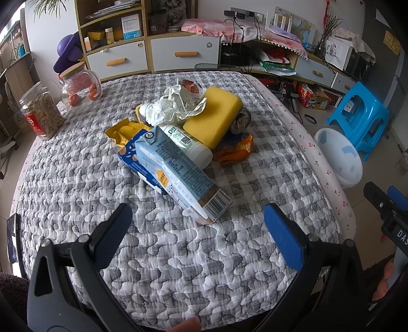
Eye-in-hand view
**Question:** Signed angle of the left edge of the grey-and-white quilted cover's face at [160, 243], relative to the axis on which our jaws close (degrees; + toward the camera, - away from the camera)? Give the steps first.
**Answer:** Normal (right, down, forward): x=0.06, y=-0.57, z=-0.82
Line between the fingertips: x=1.00, y=0.01, z=0.05
Result: 1

